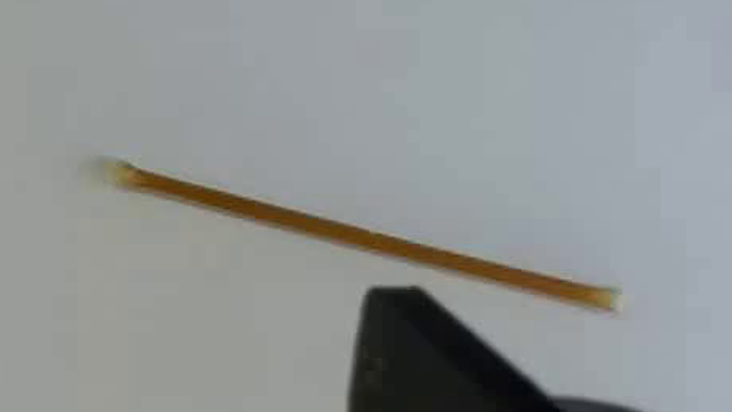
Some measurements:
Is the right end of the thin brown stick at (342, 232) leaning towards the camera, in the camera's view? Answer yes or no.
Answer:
no
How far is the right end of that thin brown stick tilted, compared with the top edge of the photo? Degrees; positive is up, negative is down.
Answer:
-15
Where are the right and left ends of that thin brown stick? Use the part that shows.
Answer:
(618, 305) and (107, 171)
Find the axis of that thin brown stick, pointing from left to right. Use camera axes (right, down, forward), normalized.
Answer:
x=0.90, y=0.26, z=0.34
